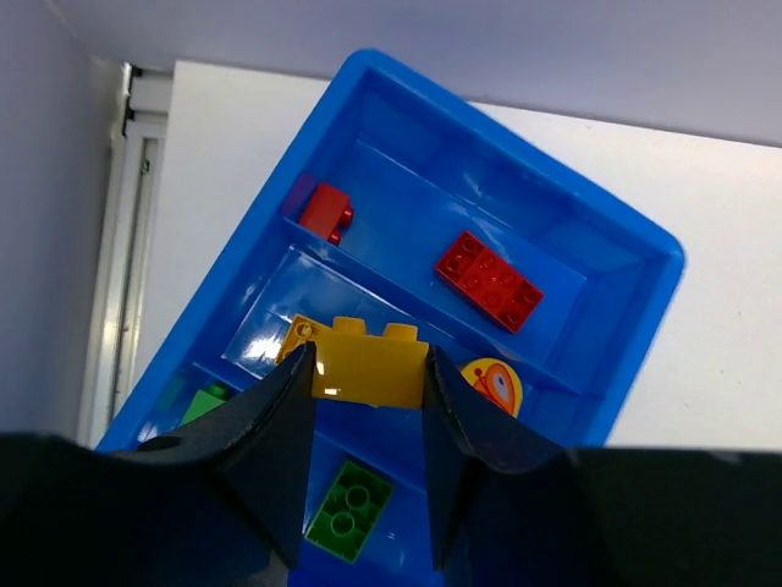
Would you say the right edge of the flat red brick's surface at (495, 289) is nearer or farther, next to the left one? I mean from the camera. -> farther
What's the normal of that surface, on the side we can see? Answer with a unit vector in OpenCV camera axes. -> x=0.11, y=-0.11, z=-0.99
